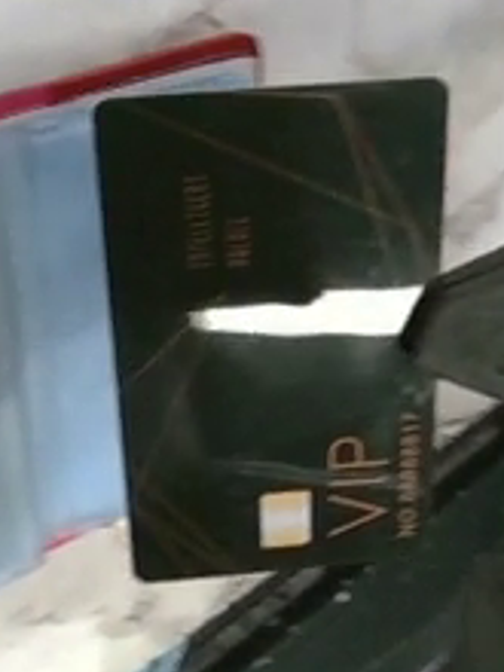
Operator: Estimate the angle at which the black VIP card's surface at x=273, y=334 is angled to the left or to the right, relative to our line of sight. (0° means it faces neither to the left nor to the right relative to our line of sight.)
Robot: Right by 13°.
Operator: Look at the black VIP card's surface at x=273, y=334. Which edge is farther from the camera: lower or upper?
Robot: Lower.
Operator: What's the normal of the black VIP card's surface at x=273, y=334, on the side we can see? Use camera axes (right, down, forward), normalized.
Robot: [0.20, 0.38, -0.91]
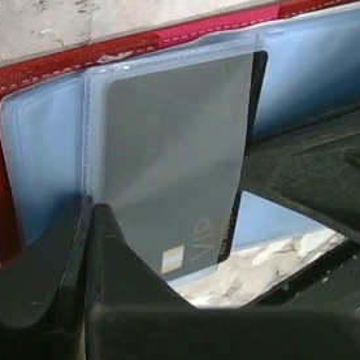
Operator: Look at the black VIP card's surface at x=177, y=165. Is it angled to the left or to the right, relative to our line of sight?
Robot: Right.
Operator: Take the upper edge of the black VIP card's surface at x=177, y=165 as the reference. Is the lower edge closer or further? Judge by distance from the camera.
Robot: Further.
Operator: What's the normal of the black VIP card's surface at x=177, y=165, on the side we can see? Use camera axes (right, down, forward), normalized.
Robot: [0.55, 0.52, -0.65]
